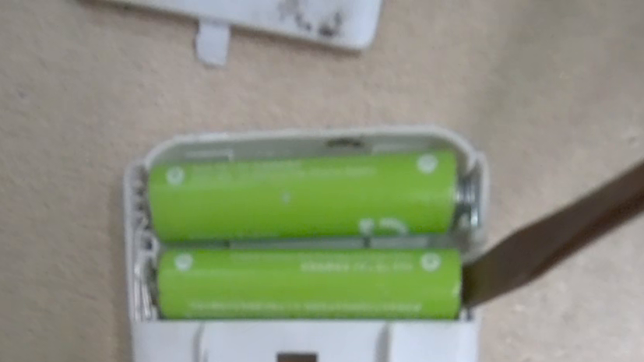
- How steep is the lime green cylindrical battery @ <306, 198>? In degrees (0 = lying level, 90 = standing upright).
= 3 deg
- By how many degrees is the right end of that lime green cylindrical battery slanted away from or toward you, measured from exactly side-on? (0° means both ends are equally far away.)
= 6 deg toward me
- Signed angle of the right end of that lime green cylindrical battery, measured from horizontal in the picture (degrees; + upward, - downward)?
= 2
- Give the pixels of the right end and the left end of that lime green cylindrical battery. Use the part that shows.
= <467, 193> and <149, 204>
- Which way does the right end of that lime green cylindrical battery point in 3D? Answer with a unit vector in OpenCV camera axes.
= x=1.00, y=-0.02, z=-0.07
